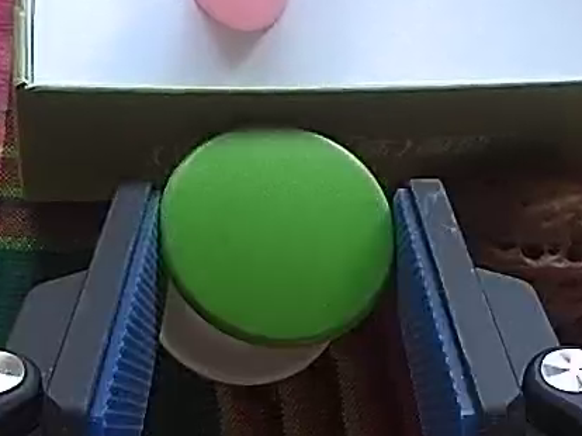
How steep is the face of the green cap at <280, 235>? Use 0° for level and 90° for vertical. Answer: 6°
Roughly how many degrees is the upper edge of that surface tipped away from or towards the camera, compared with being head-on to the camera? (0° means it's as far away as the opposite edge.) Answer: away by 20°
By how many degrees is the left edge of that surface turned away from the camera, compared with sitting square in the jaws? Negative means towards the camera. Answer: -6
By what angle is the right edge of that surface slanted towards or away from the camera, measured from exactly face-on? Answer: away by 7°
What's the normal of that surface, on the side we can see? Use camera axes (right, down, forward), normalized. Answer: x=0.13, y=-0.36, z=-0.92
